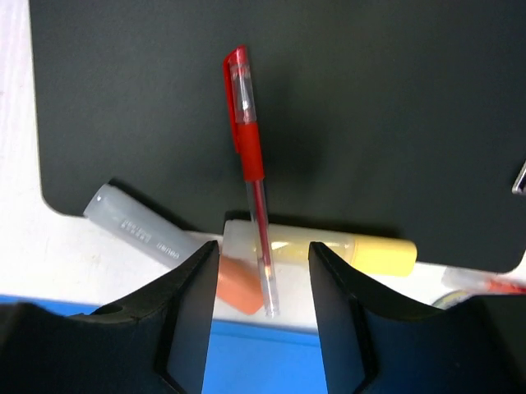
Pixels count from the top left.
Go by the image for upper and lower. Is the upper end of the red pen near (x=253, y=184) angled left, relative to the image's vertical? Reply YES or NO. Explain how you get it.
Ends: upper (x=232, y=47); lower (x=273, y=316)
Result: YES
